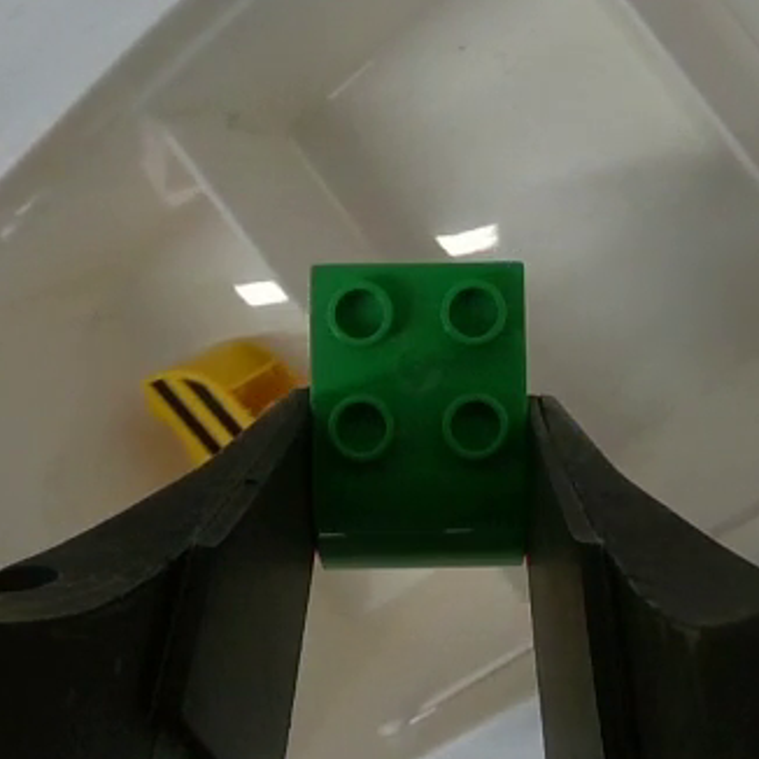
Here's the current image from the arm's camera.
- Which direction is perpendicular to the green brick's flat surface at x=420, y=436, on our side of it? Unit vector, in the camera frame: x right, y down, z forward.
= (-0.10, 0.03, -0.99)
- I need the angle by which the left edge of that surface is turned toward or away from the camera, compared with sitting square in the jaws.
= 0 deg
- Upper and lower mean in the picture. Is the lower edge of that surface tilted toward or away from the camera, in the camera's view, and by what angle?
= away by 5 deg
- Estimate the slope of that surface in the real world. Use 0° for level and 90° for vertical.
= 16 deg
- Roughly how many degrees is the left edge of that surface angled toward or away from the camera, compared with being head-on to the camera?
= away by 3 deg
